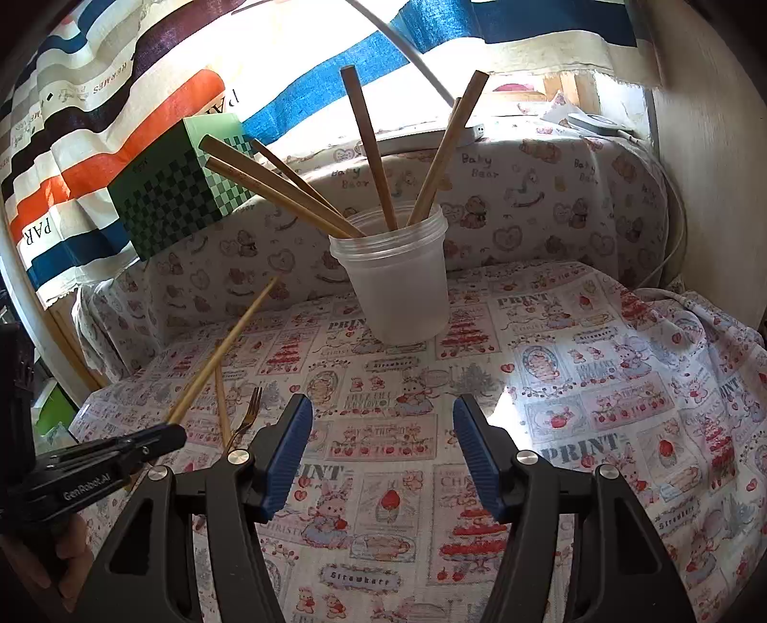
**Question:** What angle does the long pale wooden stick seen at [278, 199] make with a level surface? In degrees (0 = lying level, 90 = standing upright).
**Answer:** 51 degrees

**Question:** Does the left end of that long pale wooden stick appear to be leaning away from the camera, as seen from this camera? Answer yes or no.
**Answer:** no

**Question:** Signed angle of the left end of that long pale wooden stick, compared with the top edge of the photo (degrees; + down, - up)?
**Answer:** -29

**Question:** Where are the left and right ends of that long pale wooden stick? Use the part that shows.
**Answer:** [207, 161] and [349, 240]

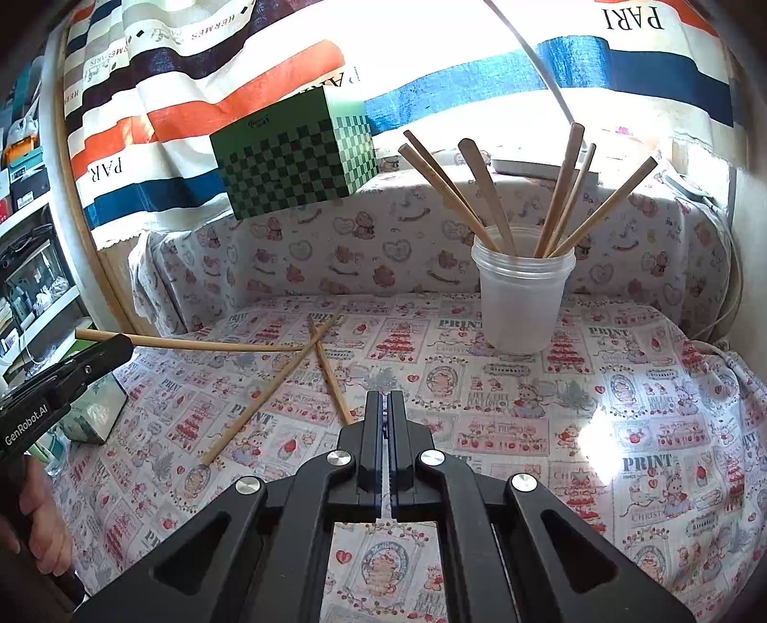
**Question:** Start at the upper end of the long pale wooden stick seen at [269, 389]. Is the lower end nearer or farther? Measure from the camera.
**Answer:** nearer

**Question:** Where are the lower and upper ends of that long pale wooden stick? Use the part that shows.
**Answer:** [204, 465] and [338, 315]

